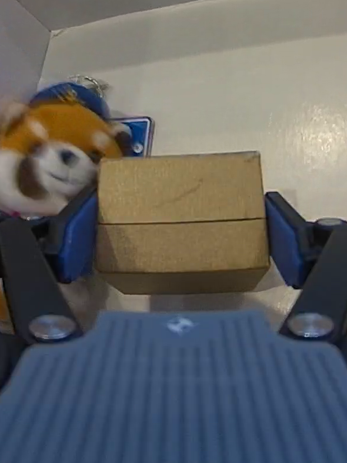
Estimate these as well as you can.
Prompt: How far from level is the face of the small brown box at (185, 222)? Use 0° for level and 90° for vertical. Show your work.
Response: Normal (right, down, forward): [-0.08, -0.15, -0.99]
Up: [-0.38, -0.19, -0.91]
Result: 18 deg

